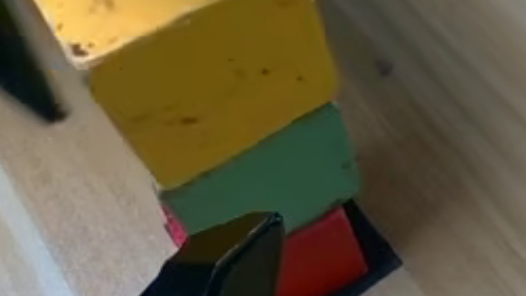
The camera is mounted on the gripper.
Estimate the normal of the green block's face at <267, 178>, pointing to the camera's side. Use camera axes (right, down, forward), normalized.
[0.44, 0.68, -0.58]
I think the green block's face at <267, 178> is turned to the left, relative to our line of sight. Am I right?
no
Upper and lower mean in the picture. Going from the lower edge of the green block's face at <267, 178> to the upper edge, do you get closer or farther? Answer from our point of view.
closer
